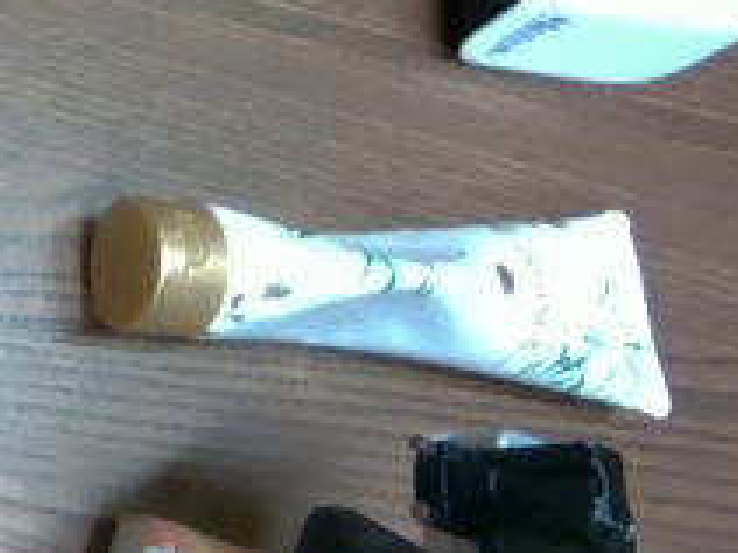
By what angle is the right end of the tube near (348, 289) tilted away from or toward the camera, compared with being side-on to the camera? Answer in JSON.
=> {"direction": "away", "degrees": 38}
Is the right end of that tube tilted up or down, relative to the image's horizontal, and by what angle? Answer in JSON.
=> {"direction": "down", "degrees": 5}
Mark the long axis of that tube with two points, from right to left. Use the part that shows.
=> (673, 320) and (89, 265)
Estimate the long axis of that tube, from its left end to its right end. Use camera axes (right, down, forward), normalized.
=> [0.79, 0.07, 0.61]
